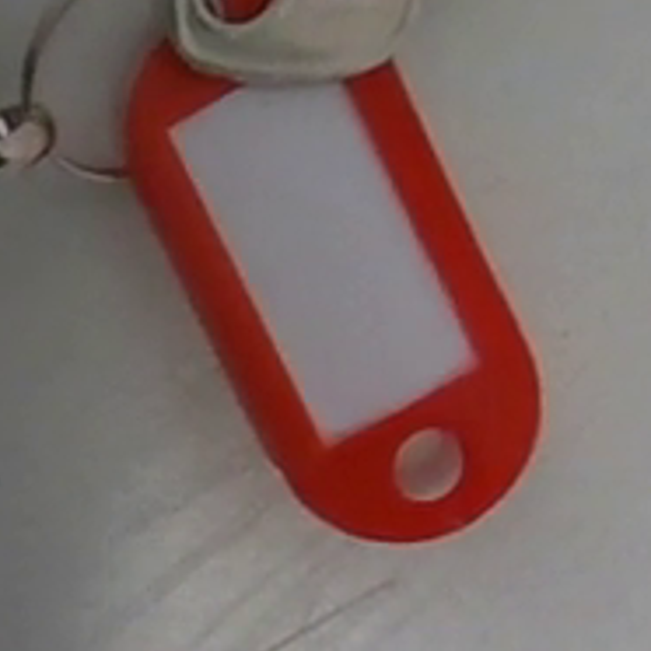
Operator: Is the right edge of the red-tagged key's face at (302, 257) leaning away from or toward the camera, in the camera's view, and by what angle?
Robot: away by 16 deg
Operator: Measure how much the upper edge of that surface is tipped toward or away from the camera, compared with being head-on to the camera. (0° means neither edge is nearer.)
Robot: toward by 2 deg
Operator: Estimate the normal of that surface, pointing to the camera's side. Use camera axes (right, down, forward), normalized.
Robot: x=0.29, y=0.08, z=-0.95
